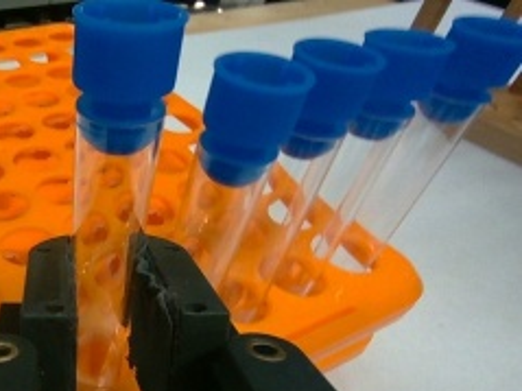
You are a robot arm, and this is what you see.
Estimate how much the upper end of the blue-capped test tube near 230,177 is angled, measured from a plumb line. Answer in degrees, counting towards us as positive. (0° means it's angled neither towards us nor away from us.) 7
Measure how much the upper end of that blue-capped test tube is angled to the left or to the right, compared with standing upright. 1 degree left.
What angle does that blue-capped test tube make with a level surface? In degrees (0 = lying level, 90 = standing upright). 83 degrees.
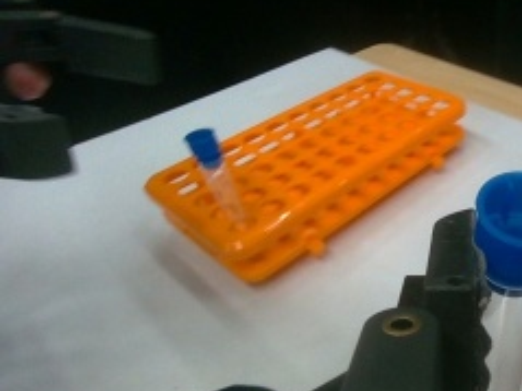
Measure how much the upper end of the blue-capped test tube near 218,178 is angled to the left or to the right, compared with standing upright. 0 degrees.
